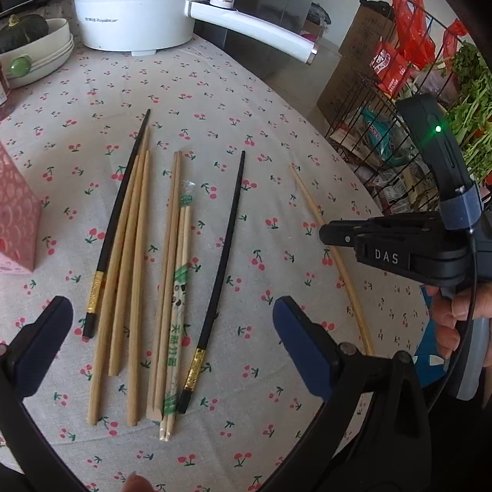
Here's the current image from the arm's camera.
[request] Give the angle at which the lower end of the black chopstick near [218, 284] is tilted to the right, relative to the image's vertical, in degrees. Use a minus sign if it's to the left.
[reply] -14
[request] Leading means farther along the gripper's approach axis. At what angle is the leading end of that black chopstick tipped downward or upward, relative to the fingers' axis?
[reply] Upward by 48°.
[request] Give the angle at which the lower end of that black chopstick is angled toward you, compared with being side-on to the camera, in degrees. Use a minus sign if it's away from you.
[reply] 23
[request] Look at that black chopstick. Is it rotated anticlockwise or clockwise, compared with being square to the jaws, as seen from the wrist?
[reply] Clockwise.
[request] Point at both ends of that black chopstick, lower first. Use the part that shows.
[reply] [180, 413] and [243, 150]
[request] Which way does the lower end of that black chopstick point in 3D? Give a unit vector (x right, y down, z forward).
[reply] [-0.15, 0.88, -0.44]
